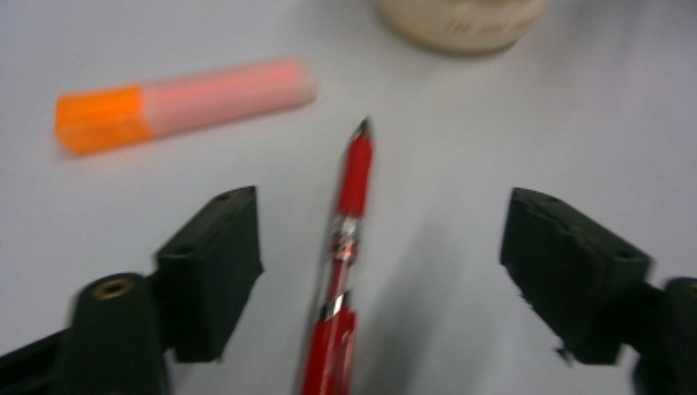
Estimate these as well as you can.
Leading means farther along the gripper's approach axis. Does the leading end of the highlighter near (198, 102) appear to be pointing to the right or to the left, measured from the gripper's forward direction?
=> right
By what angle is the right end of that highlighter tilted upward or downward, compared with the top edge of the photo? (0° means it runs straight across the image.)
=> 12 degrees up
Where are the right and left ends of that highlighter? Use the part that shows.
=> (315, 77) and (55, 132)
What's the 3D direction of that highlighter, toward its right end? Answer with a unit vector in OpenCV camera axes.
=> (0.92, -0.29, 0.26)
